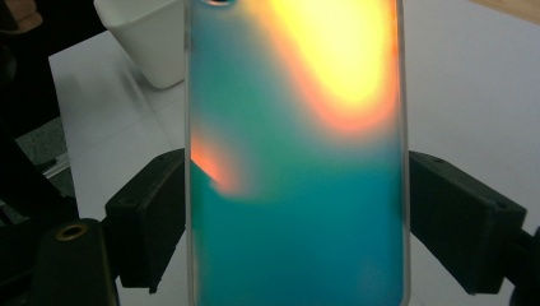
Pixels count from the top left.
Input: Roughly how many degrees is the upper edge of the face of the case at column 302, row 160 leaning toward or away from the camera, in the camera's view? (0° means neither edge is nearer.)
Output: 1° away
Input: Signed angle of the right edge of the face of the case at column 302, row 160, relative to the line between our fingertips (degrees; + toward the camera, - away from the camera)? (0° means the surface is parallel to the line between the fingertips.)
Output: -3
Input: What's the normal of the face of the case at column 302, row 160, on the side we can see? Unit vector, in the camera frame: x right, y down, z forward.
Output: (0.05, -0.05, -1.00)
